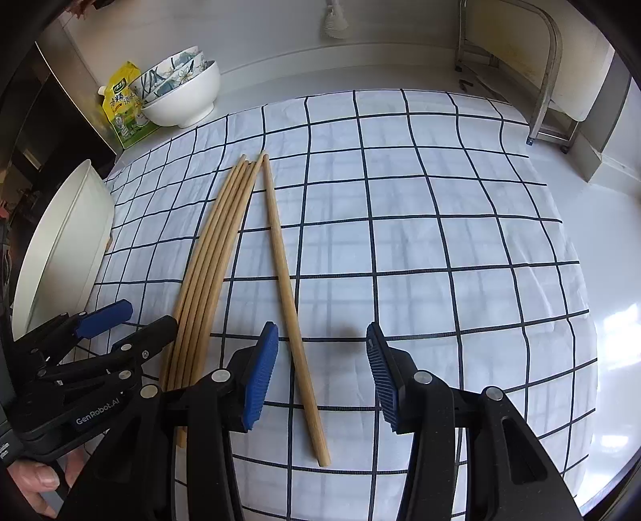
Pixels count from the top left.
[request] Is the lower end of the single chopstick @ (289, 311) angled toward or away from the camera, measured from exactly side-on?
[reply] Toward the camera.
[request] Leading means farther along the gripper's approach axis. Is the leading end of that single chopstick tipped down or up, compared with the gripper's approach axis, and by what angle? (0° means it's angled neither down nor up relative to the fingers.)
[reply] 49° up.
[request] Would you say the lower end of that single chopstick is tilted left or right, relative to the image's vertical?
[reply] Right.
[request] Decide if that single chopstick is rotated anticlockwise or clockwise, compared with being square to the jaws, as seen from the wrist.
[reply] Anticlockwise.
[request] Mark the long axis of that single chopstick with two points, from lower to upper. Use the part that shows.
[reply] (325, 467) and (265, 151)
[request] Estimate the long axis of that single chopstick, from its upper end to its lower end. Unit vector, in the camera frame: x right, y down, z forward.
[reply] [0.22, 0.86, -0.47]
